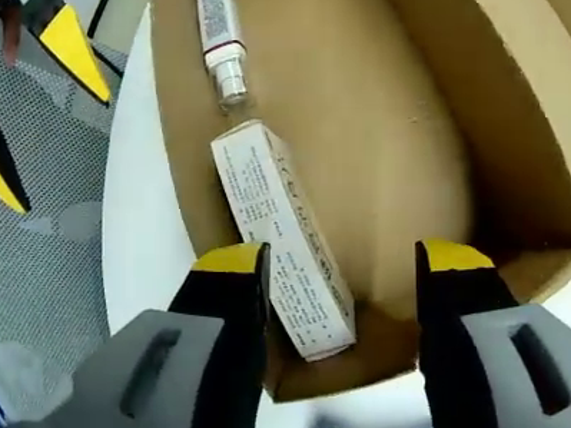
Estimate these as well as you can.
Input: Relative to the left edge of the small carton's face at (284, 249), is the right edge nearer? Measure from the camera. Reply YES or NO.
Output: YES
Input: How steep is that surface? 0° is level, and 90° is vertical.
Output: 5°
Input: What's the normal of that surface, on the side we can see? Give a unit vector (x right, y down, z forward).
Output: x=-0.16, y=0.02, z=-0.99
